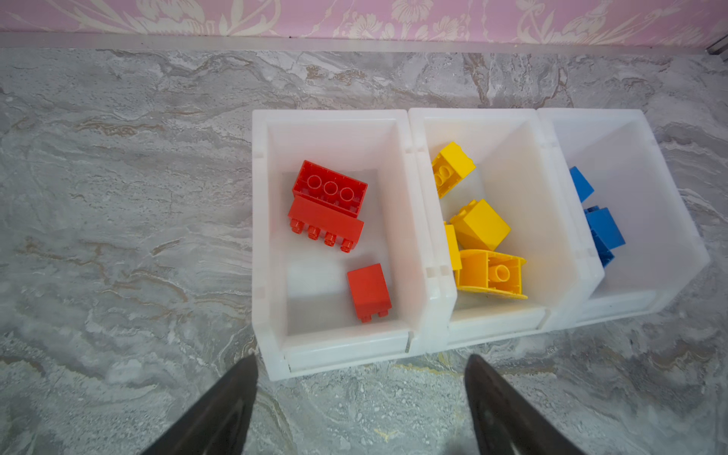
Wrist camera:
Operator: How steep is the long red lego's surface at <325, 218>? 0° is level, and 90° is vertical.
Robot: 2 degrees
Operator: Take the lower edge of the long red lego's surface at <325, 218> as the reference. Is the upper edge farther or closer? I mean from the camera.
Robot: farther
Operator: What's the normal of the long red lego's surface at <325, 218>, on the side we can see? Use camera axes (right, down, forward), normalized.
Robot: [0.14, -0.24, -0.96]
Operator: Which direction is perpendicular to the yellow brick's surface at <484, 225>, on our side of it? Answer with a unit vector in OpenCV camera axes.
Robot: [0.14, -0.27, -0.95]
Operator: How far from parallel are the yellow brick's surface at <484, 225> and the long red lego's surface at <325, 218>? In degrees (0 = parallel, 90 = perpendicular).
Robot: 2 degrees
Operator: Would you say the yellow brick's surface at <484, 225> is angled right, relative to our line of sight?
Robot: yes
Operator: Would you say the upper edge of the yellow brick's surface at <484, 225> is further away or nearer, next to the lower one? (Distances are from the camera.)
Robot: further away
